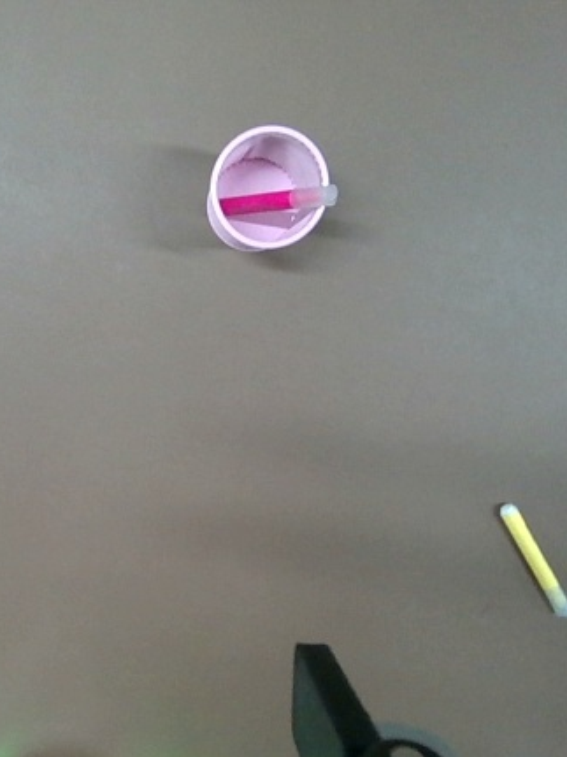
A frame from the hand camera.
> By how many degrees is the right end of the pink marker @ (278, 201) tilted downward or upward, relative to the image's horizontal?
up by 7°
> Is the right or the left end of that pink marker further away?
left
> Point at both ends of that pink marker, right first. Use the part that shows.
(338, 194) and (220, 208)
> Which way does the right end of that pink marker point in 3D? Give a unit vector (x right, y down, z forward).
[0.77, 0.11, -0.63]
